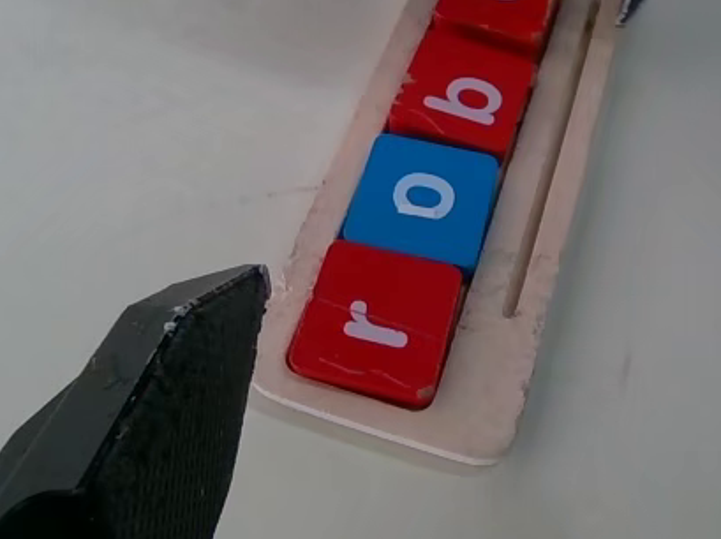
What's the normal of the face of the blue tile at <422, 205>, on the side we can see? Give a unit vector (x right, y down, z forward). (-0.06, -0.44, -0.90)
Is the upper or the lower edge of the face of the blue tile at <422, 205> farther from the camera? The upper edge.
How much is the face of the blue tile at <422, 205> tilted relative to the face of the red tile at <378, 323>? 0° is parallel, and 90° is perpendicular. 2 degrees.
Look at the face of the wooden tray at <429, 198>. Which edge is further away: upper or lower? The upper edge.
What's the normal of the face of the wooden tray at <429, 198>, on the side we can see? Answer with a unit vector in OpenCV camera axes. (-0.06, -0.42, -0.91)
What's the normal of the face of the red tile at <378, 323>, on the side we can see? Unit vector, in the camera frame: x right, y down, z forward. (-0.07, -0.41, -0.91)
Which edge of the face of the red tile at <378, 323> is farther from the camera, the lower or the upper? The upper edge.
